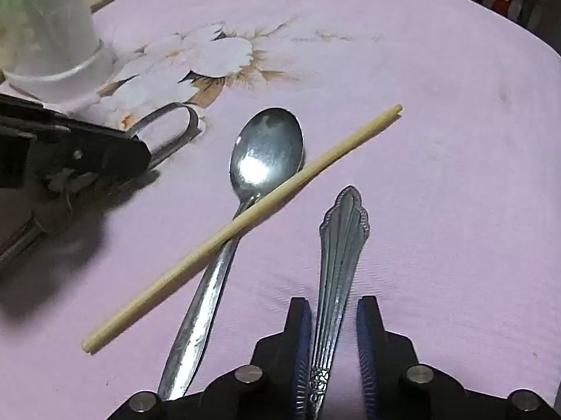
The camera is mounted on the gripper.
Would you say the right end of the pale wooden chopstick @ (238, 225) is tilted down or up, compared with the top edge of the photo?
Up
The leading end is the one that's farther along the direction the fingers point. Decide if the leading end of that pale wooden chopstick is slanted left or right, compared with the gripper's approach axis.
Right
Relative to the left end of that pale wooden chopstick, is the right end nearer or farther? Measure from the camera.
Farther
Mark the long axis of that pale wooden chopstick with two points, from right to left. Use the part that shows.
(402, 107) and (85, 352)
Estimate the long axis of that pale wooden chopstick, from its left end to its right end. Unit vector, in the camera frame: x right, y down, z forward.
(0.75, -0.58, 0.32)
